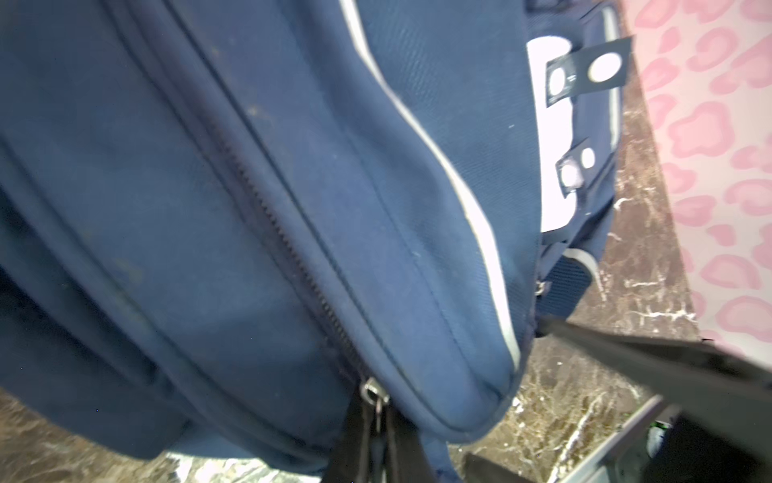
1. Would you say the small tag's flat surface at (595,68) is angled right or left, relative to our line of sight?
Right.
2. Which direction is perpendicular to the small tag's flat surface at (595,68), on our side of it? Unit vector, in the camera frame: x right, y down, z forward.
[0.11, 0.43, -0.90]
